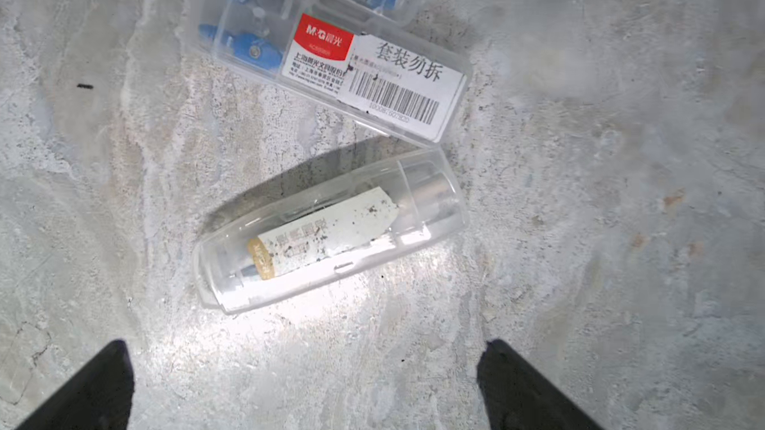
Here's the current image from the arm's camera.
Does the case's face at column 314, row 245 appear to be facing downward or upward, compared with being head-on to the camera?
down
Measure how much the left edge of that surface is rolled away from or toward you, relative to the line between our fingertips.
3° away
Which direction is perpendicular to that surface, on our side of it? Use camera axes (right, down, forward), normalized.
[0.16, 0.31, -0.94]
